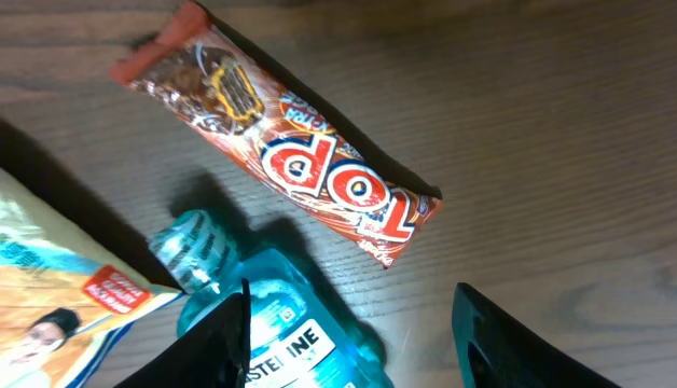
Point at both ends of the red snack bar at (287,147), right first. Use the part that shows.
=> (406,247) and (145,27)
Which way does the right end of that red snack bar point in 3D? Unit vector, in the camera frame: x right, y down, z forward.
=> x=0.75, y=0.63, z=0.21
